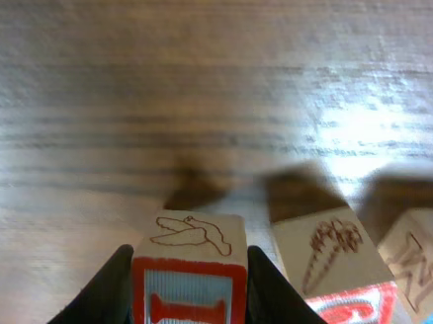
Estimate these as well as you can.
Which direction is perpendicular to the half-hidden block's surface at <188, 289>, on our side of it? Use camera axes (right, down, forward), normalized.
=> x=0.03, y=0.26, z=-0.97
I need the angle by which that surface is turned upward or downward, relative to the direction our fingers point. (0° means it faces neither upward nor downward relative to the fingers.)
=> upward by 13°
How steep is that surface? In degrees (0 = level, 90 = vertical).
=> 24°
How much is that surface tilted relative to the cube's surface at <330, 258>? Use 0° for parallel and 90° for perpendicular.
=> 66°
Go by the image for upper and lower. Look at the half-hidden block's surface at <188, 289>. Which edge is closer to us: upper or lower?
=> the upper edge
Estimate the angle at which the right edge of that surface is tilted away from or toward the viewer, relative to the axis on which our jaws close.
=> toward the viewer by 3°
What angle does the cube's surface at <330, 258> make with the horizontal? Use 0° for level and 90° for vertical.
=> 90°
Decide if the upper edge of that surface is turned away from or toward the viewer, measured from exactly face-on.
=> away from the viewer
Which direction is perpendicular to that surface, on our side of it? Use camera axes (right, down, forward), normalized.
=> x=-0.16, y=-0.76, z=-0.63
